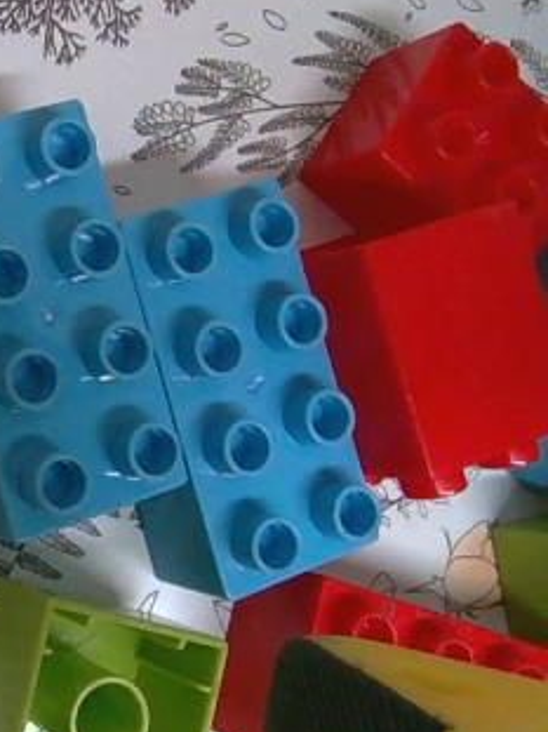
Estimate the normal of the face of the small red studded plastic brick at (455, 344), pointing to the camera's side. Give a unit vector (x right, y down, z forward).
(0.62, -0.05, -0.78)
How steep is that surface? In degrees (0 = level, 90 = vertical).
2°
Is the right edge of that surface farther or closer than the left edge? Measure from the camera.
Farther
